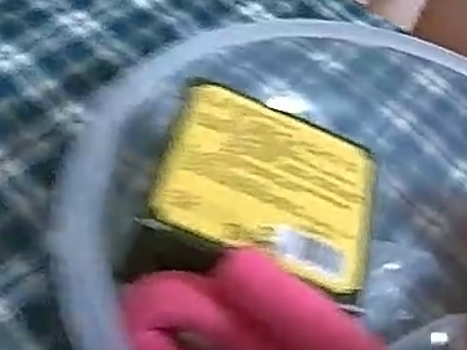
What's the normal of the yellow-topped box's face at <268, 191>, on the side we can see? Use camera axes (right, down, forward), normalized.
[0.35, -0.64, -0.68]
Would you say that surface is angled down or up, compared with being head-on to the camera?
up
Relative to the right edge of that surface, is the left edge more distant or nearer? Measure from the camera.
nearer
